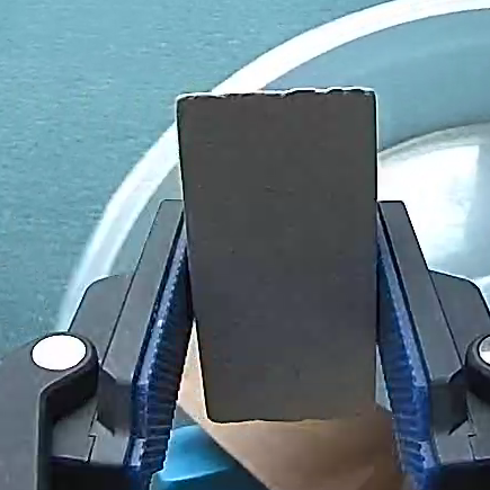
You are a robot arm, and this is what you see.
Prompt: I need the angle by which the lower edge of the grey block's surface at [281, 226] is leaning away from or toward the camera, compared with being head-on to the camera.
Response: 12 degrees away

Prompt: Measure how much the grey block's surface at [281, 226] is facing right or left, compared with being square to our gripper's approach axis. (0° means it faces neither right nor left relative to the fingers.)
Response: 2 degrees right

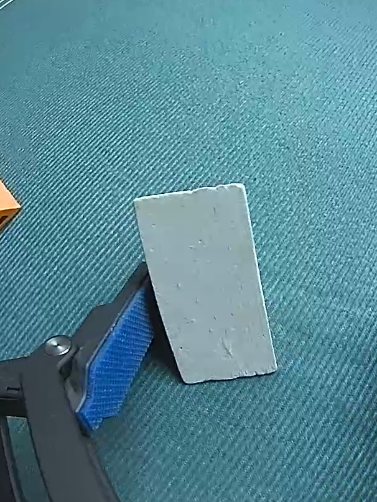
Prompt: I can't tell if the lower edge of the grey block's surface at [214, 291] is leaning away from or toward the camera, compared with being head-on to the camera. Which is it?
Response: away

